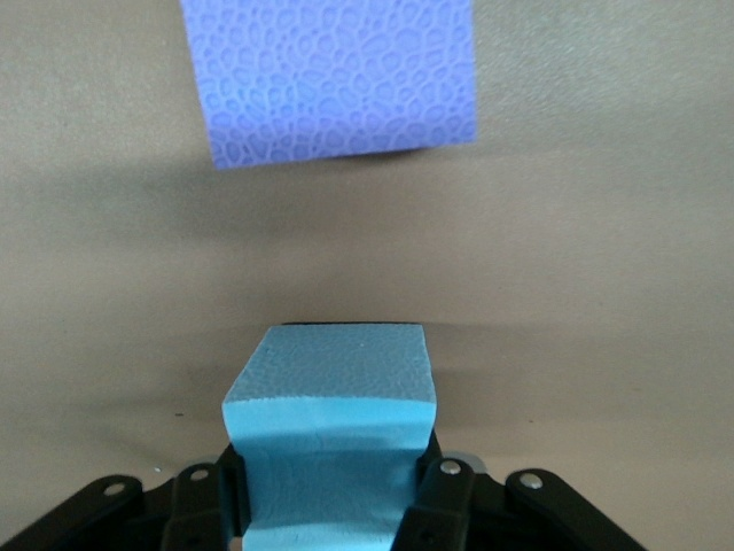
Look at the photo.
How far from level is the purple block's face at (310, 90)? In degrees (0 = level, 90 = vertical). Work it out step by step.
Normal (right, down, forward): x=-0.02, y=0.37, z=-0.93
Up: x=-0.08, y=0.31, z=-0.95
Result: 5 degrees.
